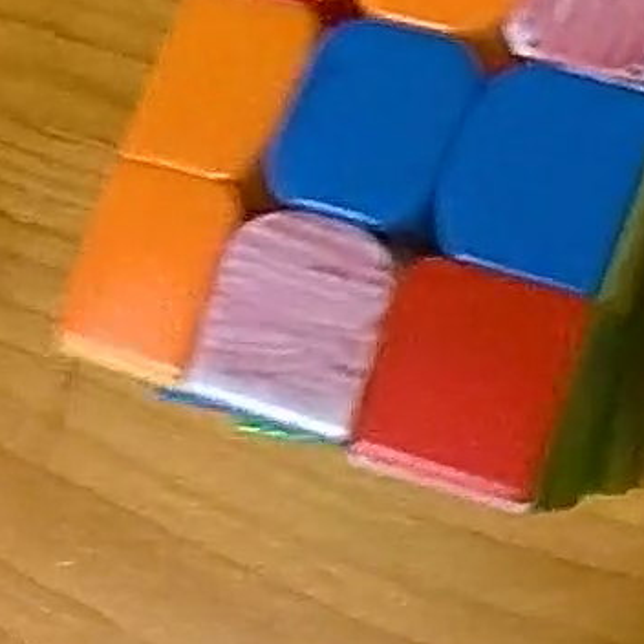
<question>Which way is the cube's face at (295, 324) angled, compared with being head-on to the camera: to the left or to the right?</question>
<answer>left</answer>
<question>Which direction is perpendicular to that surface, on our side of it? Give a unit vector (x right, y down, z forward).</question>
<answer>[-0.40, -0.17, -0.90]</answer>
